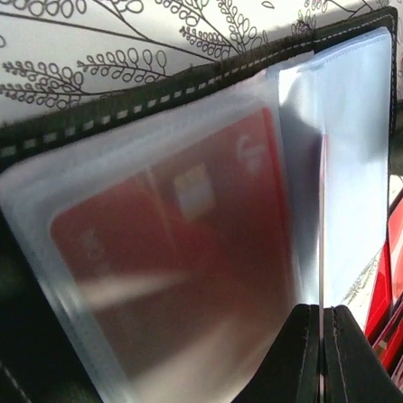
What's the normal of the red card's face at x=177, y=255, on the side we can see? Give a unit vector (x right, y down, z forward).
(0.61, 0.24, -0.75)
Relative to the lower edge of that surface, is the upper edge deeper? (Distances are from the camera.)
Nope
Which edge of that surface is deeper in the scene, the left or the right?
Right
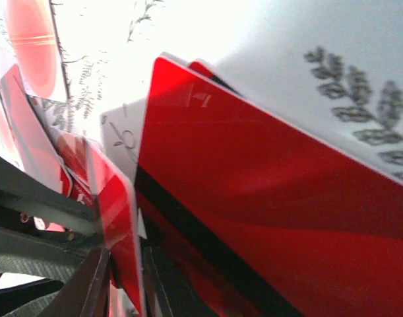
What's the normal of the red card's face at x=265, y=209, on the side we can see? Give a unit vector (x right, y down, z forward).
(-0.64, 0.31, -0.70)
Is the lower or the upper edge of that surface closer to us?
Upper
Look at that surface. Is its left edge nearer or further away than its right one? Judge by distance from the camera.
Further away
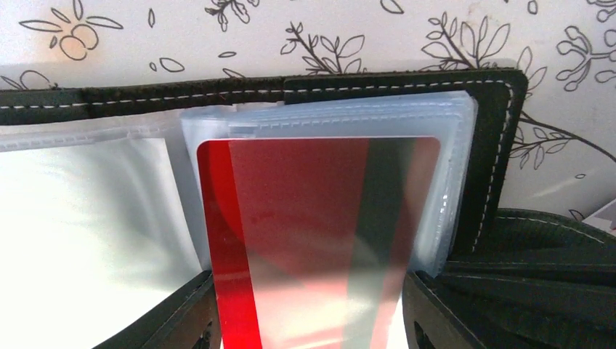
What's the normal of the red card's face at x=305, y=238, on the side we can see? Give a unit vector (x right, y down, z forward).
(0.09, 0.46, -0.88)
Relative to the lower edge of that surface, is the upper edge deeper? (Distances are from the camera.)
Nope
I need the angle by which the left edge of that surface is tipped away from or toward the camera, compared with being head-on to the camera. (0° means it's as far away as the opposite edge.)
6° toward
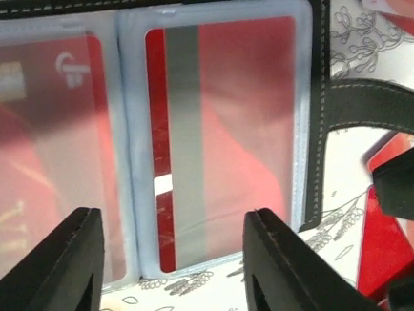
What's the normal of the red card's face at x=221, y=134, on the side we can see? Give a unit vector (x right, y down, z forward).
(0.42, 0.37, -0.83)
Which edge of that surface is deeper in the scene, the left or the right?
Right
